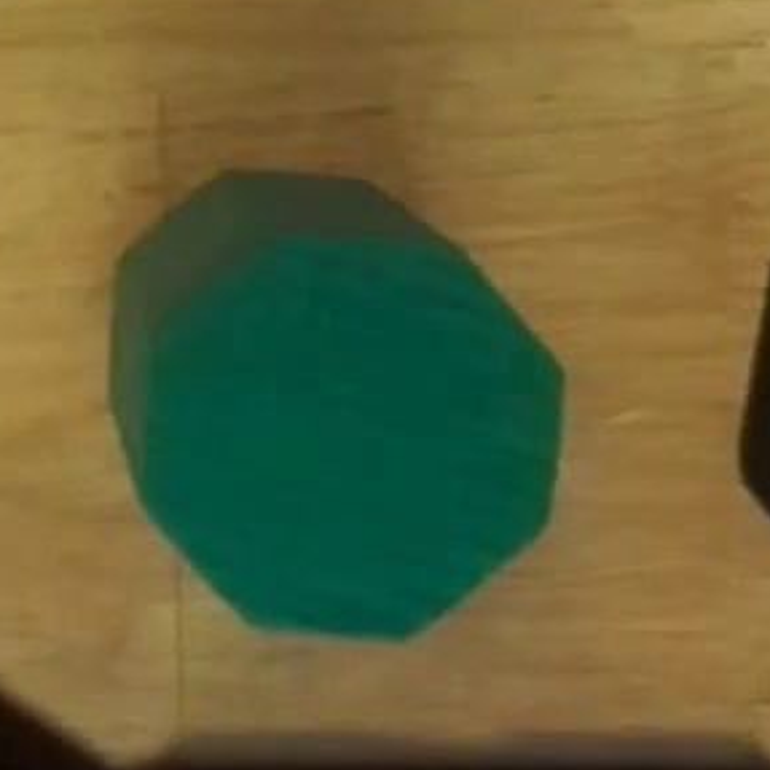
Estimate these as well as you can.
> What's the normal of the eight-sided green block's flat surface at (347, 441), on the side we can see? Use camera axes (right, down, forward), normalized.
(0.19, 0.32, -0.93)
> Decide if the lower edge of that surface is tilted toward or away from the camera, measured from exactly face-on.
away from the camera
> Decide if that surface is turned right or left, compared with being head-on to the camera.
right
